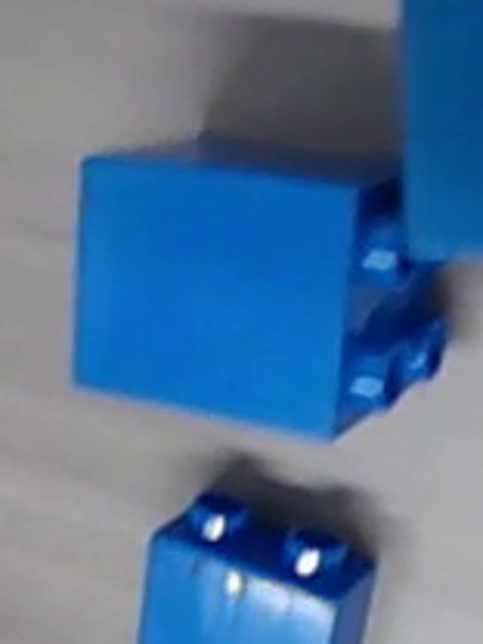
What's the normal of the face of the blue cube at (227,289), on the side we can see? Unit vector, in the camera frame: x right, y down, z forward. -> [-0.46, 0.17, -0.87]
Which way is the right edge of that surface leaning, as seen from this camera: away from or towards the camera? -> Towards.
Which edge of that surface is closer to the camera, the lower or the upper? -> Upper.
